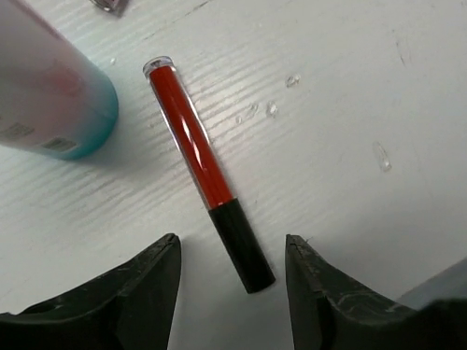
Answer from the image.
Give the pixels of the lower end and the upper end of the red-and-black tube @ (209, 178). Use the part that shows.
(261, 290) and (154, 59)
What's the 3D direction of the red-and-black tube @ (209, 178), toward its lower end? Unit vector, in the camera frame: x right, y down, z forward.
[0.42, 0.90, -0.09]
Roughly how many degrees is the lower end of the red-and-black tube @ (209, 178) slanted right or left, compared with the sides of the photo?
25 degrees right
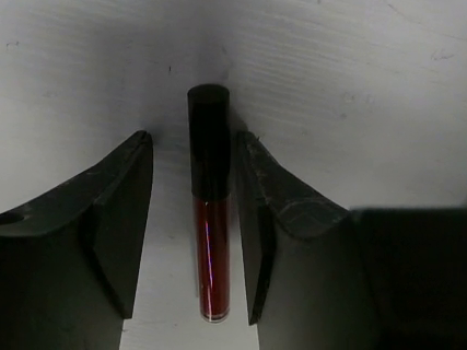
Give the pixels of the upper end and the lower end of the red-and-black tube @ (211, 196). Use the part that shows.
(206, 84) and (216, 322)
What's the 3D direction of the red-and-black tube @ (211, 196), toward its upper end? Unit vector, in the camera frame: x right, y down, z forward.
[-0.01, -0.79, -0.61]
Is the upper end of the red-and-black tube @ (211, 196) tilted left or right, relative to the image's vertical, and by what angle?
3 degrees left
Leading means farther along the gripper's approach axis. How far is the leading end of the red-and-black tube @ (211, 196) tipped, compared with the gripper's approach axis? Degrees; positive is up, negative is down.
66
